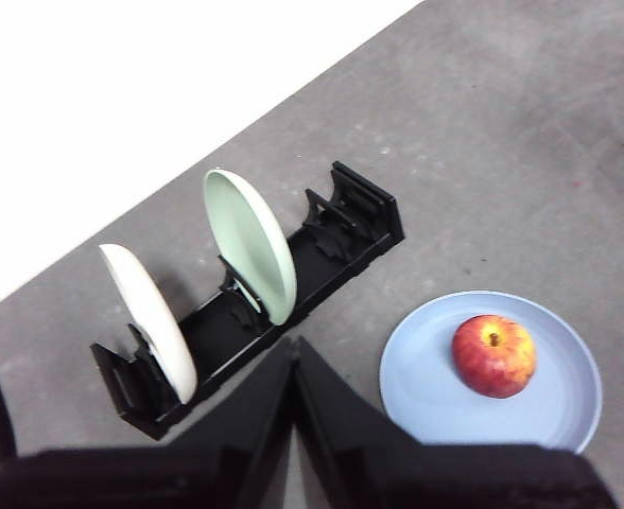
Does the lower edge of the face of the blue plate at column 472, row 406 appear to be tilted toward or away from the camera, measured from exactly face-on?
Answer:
toward
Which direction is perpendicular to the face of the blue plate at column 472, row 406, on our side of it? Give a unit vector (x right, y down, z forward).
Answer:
x=-0.28, y=-0.57, z=-0.77
